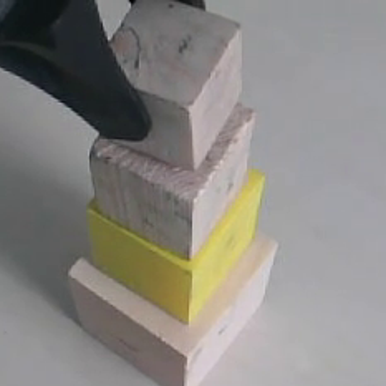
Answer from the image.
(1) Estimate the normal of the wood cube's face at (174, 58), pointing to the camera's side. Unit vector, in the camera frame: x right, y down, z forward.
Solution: (0.01, -0.50, -0.86)
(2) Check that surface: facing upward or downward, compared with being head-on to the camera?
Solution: upward
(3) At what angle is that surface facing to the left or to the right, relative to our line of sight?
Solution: to the left by 1°
